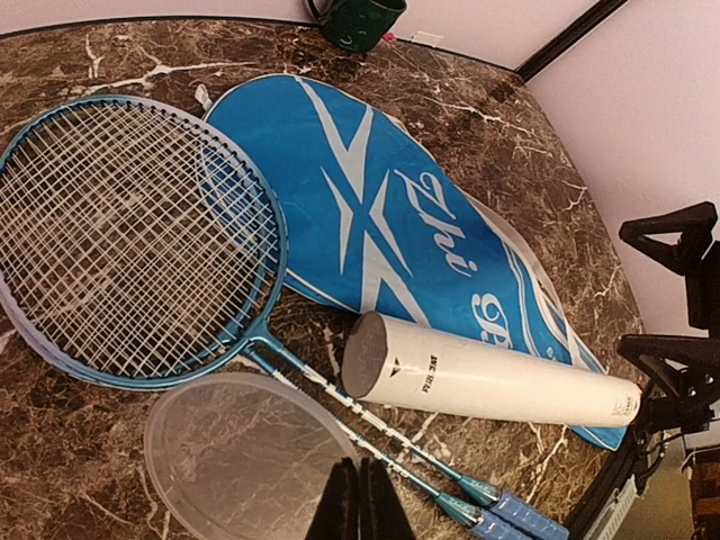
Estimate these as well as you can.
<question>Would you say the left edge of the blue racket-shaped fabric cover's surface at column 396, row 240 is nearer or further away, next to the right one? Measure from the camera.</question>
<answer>Nearer</answer>
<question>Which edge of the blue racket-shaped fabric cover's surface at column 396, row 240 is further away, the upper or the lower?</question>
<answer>Upper</answer>
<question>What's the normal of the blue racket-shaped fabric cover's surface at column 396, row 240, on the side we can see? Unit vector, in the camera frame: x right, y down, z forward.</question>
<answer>x=0.44, y=-0.38, z=-0.82</answer>
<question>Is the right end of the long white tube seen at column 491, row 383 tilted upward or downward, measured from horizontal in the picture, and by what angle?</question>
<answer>Down by 10 deg</answer>
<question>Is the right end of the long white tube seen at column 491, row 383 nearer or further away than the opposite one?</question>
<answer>Further away</answer>
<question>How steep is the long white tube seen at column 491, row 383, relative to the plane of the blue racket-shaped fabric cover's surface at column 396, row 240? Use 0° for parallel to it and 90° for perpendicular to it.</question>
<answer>2 deg</answer>
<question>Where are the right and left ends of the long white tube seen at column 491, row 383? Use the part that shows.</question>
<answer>column 639, row 406 and column 344, row 352</answer>
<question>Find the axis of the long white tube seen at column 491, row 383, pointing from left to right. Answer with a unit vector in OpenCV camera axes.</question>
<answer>x=0.88, y=0.30, z=0.38</answer>
